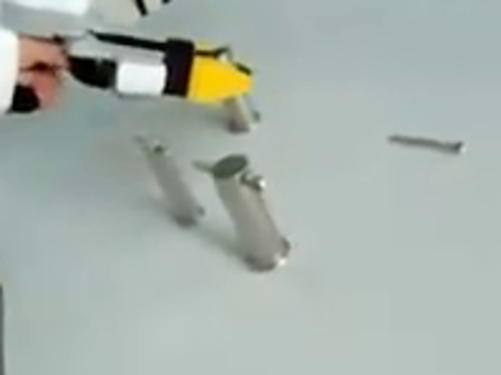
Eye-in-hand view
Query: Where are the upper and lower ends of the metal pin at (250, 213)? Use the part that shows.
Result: (228, 157) and (272, 268)
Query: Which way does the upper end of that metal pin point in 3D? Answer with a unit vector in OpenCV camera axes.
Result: [-0.28, -0.74, -0.61]
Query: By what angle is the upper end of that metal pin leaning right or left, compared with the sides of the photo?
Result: 22° left.
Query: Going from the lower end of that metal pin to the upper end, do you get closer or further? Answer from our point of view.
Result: Closer.
